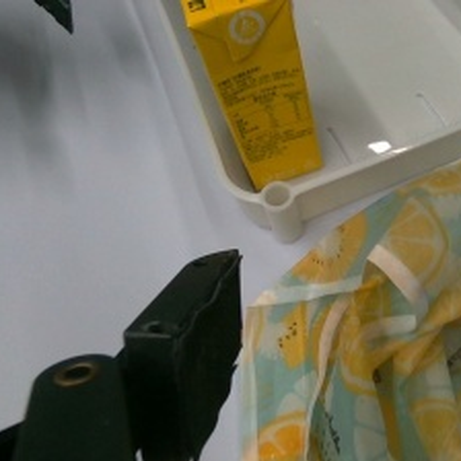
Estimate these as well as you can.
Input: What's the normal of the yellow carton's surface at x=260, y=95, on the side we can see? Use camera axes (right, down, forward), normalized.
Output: x=0.24, y=0.78, z=-0.58
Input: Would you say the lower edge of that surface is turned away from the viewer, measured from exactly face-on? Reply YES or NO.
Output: YES
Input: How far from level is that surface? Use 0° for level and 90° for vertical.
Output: 88 degrees.
